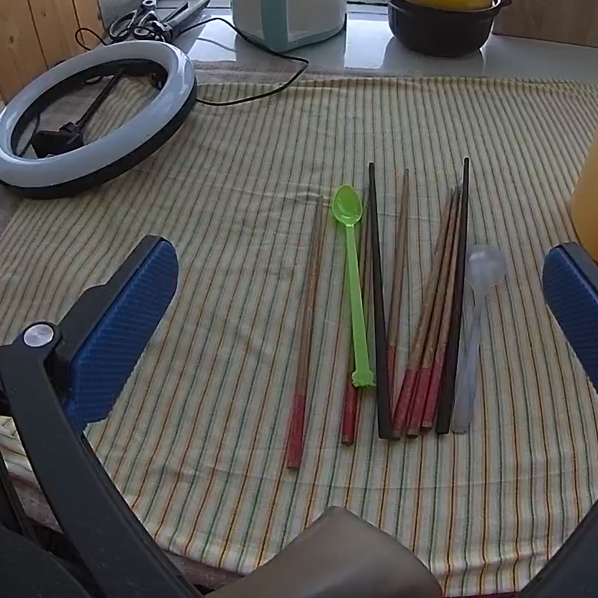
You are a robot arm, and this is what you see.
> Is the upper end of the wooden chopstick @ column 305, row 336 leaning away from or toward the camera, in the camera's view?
away
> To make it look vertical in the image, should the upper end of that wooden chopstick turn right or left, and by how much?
turn it left by 6 degrees
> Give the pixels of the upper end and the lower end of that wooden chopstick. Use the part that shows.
column 320, row 200 and column 293, row 469
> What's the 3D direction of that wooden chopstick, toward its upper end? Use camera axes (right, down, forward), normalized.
(0.11, -0.85, 0.52)
